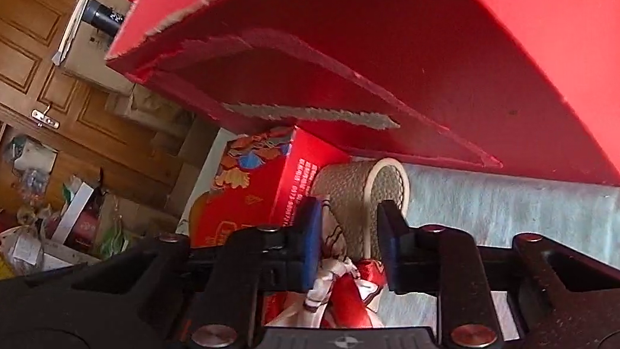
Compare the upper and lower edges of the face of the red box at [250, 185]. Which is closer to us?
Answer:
Lower.
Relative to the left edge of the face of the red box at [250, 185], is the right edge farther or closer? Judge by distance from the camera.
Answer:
Closer.
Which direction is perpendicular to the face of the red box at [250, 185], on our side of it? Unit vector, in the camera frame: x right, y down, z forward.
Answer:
[-0.76, -0.35, -0.55]
